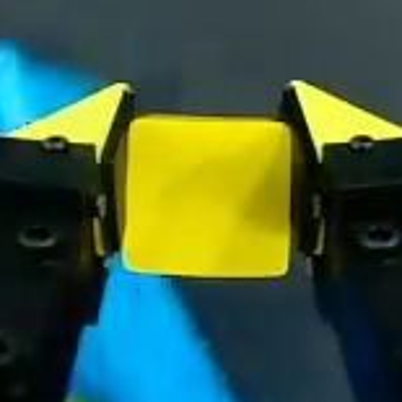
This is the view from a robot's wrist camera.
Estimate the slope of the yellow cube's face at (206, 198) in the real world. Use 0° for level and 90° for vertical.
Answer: 17°
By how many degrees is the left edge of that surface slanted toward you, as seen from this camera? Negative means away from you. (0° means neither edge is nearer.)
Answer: -2
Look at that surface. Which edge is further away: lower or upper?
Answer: the lower edge
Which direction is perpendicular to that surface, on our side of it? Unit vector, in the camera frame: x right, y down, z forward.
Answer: x=-0.05, y=0.33, z=-0.94
